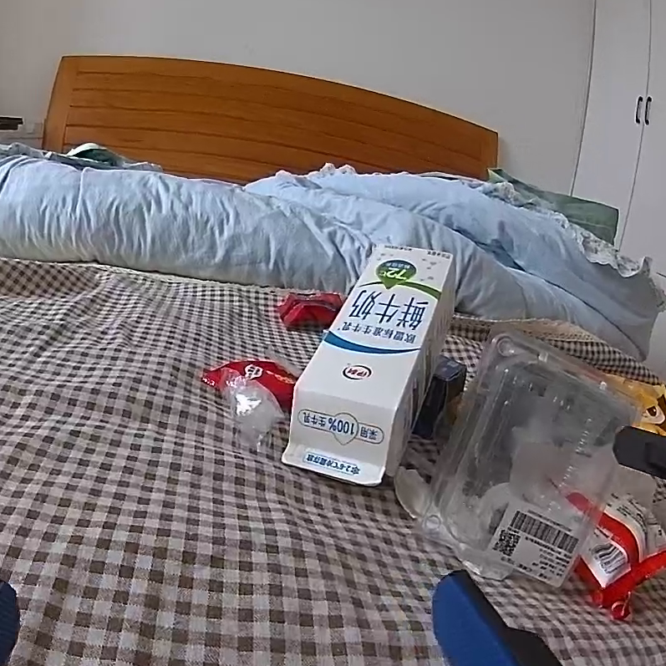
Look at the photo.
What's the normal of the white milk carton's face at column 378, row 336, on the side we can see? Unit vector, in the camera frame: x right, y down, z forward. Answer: [-0.09, -0.77, -0.63]
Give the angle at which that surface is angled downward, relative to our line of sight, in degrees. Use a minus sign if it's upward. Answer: -51
